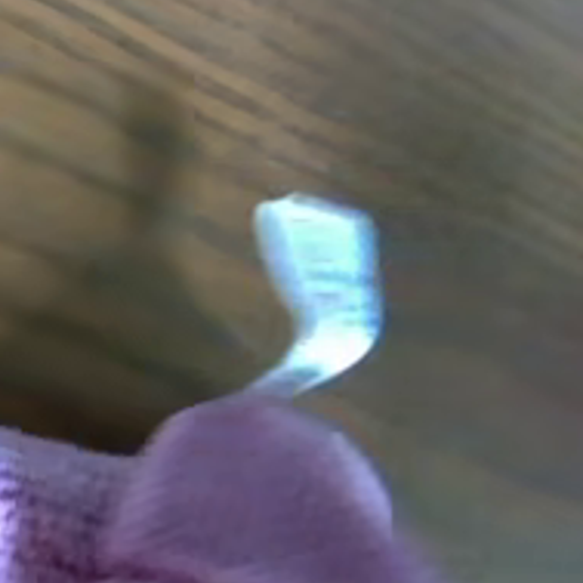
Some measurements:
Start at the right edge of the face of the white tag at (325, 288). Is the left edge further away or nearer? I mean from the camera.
nearer

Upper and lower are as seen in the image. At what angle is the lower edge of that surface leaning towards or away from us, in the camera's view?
away from us by 8°

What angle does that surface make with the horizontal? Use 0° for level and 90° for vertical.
0°

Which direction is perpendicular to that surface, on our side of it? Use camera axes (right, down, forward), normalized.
x=0.85, y=0.07, z=-0.53

